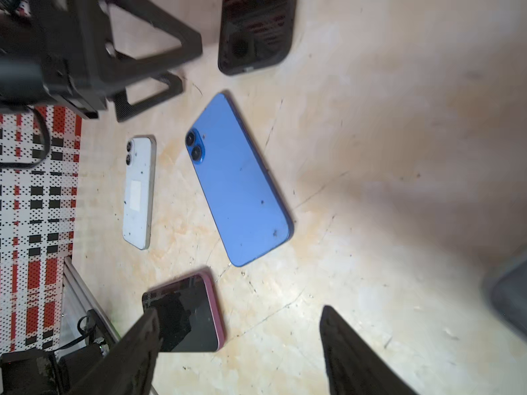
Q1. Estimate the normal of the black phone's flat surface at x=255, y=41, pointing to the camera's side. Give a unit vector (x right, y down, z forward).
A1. x=-0.55, y=0.03, z=-0.83

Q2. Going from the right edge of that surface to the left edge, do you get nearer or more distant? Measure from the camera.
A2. More distant.

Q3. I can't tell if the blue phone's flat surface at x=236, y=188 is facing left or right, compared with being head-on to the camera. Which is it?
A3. Left.

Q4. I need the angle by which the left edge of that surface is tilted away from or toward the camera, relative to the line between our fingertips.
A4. 41° away.

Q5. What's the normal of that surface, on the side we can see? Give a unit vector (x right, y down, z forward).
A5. x=-0.55, y=0.00, z=-0.83

